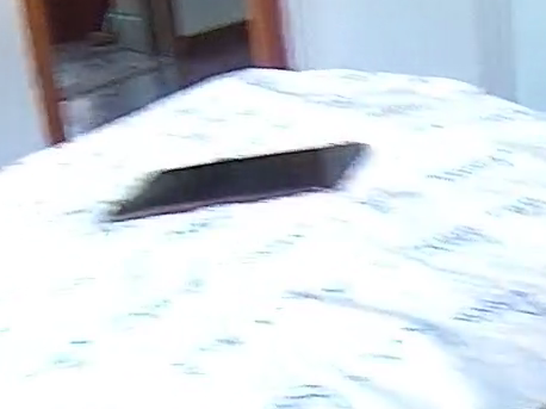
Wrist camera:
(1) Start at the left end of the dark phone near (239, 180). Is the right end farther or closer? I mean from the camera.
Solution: Closer.
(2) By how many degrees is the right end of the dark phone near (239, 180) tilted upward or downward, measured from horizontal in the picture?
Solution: 9° upward.
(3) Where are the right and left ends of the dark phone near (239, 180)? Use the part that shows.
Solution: (370, 163) and (110, 203)
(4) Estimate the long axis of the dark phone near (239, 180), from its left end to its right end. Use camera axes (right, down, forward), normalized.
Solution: [0.92, -0.10, -0.37]
